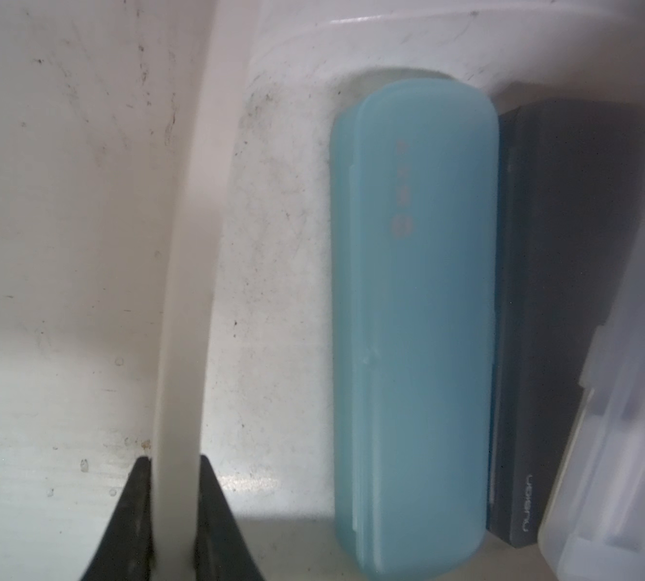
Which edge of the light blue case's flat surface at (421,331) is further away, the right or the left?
the right edge
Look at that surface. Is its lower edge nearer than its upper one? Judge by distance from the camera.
no
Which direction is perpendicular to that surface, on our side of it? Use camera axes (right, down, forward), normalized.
[0.49, 0.11, -0.86]
